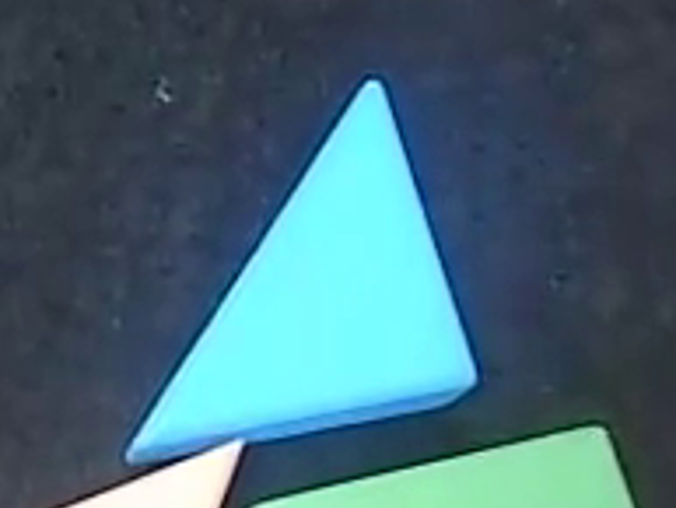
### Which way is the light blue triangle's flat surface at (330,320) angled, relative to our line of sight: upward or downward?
up

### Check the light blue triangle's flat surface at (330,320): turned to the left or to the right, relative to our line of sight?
right

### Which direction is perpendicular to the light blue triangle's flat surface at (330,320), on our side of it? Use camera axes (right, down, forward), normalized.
[0.24, -0.34, -0.91]

